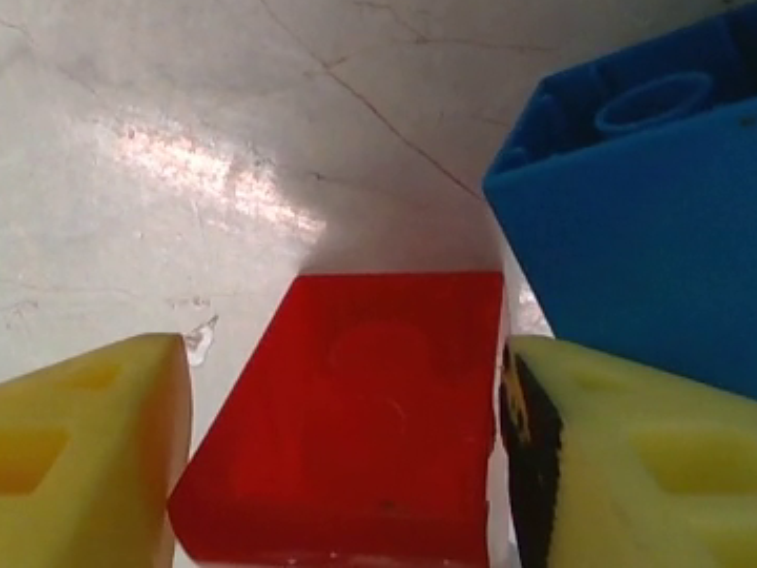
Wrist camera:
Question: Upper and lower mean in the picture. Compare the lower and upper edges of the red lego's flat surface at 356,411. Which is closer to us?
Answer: The lower edge.

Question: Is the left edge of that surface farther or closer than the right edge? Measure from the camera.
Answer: Farther.

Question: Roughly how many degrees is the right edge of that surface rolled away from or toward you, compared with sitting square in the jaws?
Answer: 6 degrees toward me.

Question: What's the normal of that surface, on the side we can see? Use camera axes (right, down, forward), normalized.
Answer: x=-0.10, y=-0.87, z=-0.49

